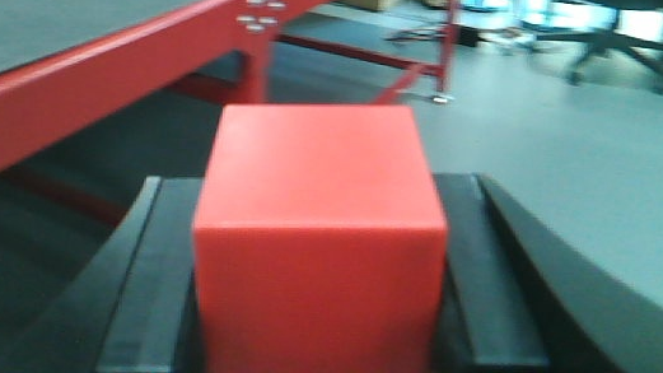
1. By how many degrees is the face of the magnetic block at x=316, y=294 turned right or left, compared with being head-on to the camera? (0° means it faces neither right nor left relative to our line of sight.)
right by 2°
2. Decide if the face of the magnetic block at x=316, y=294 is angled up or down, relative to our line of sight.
down
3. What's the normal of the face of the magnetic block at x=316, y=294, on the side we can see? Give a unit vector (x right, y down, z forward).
[0.05, 0.56, -0.83]
